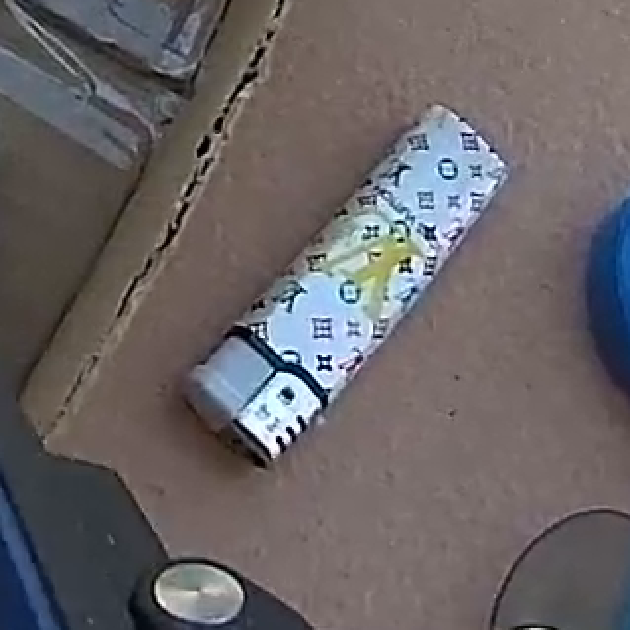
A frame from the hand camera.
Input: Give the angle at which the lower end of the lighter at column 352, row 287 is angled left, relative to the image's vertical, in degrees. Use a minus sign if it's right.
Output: 40
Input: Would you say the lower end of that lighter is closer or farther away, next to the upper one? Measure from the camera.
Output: closer
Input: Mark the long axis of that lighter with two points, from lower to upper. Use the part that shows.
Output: column 219, row 438 and column 476, row 129
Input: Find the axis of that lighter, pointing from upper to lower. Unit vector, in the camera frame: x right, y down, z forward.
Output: x=-0.59, y=0.66, z=-0.46
